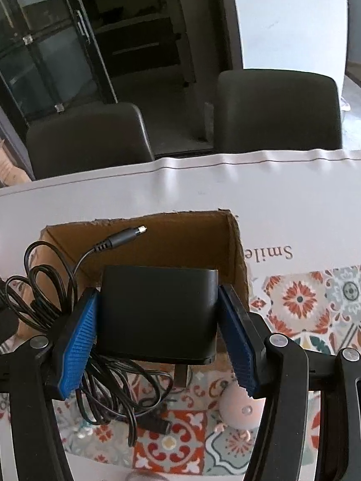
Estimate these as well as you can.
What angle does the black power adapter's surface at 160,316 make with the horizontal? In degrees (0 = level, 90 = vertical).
22°.

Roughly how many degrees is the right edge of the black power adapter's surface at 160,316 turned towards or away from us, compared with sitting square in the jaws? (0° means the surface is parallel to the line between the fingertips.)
8° towards.

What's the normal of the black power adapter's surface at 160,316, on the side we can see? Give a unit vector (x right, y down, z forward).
x=-0.04, y=-0.22, z=-0.98

